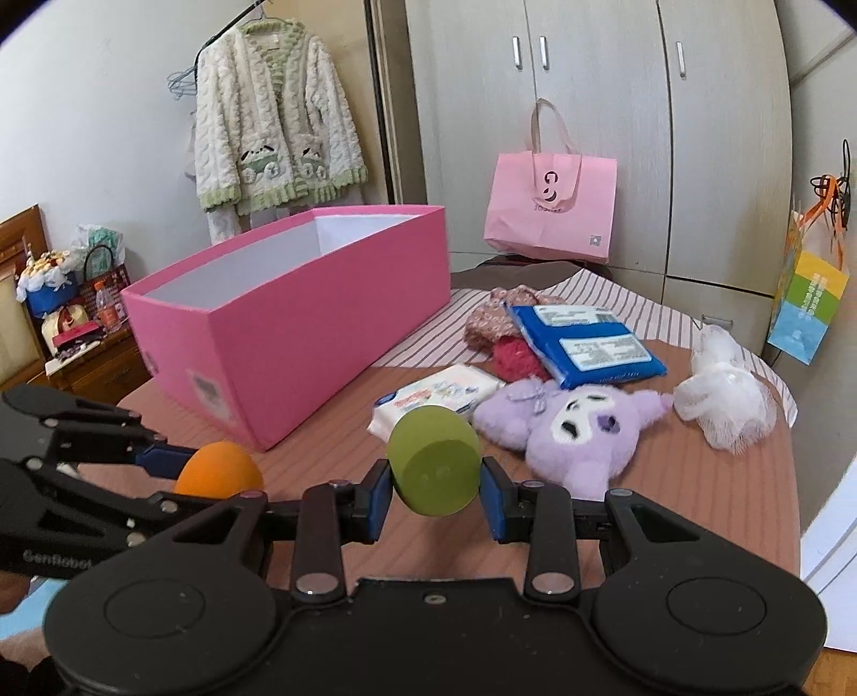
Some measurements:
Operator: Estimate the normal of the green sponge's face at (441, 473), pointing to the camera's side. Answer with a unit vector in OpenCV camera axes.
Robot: x=0.18, y=0.09, z=-0.98
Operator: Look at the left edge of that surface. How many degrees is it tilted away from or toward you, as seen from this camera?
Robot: 13 degrees toward.
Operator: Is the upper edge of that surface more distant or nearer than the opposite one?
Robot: Nearer.
